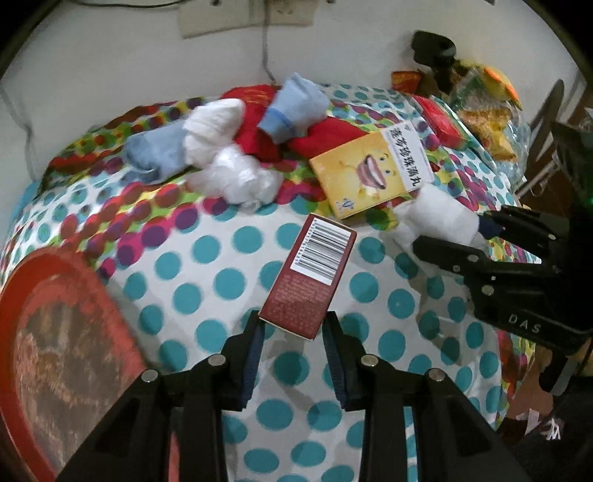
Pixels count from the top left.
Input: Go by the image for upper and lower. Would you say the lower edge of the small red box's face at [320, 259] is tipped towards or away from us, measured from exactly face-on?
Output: towards us
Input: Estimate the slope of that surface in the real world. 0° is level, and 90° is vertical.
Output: 4 deg
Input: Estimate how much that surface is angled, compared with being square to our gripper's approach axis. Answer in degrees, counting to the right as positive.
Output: 1
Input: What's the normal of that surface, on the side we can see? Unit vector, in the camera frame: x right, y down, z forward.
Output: [0.05, -0.41, -0.91]
